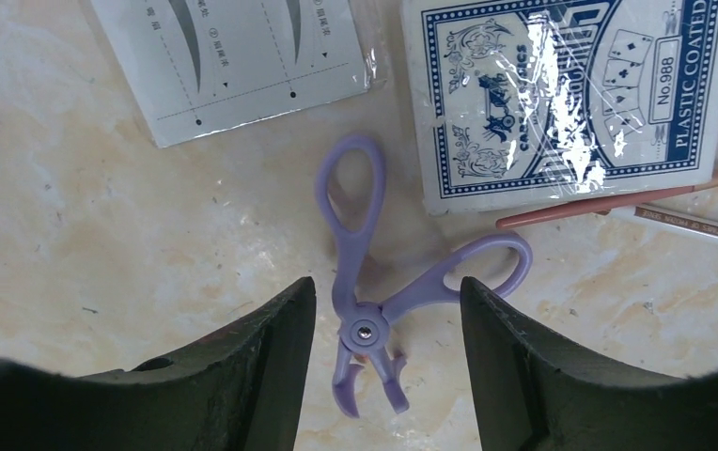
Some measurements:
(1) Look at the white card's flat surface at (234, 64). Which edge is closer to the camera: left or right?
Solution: the right edge
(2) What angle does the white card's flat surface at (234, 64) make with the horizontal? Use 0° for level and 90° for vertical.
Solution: 0°
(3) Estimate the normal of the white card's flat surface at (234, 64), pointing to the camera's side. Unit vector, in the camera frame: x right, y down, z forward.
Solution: x=-0.14, y=0.38, z=-0.92
